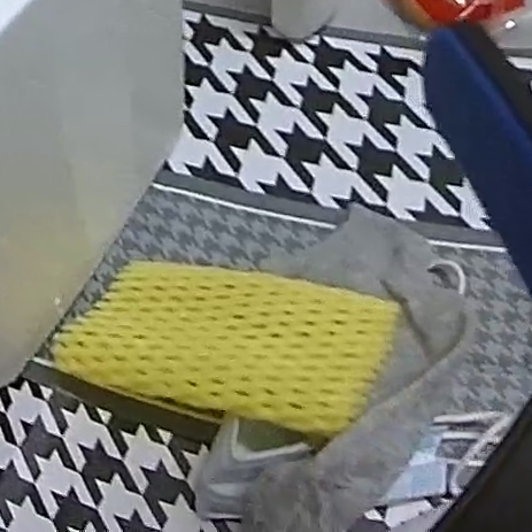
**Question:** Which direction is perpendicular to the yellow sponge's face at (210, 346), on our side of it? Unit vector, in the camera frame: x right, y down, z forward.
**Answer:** x=-0.14, y=-0.73, z=-0.67

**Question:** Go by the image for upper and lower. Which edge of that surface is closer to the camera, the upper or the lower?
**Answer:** Lower

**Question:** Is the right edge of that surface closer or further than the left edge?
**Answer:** Closer

